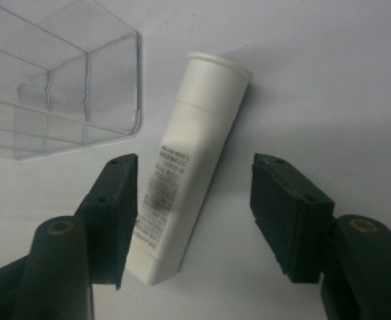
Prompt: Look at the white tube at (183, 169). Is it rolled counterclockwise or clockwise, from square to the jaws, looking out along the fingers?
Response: clockwise

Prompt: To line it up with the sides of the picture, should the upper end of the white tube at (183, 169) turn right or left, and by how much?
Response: turn it left by 19 degrees

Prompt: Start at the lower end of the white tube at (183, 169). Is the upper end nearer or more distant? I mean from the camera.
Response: nearer

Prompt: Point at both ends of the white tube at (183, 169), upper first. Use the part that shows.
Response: (221, 57) and (145, 283)

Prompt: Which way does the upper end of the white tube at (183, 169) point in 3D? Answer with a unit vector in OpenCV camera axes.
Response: [0.32, -0.93, -0.18]

